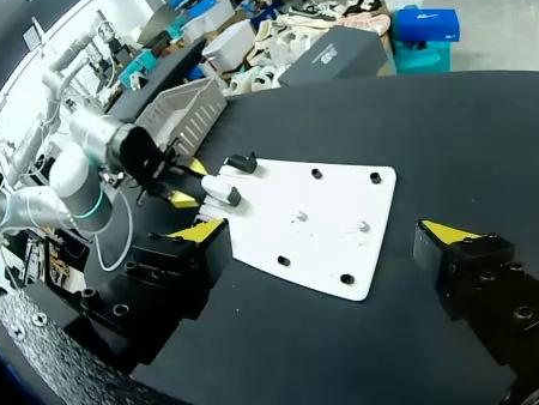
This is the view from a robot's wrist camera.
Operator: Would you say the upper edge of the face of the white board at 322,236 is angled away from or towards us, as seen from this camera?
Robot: Away from us.
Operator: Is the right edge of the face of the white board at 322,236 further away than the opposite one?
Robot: No.
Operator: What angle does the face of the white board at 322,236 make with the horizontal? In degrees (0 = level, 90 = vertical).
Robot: 1 degree.
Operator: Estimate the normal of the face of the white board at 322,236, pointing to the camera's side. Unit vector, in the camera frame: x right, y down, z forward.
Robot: x=-0.54, y=-0.43, z=-0.72
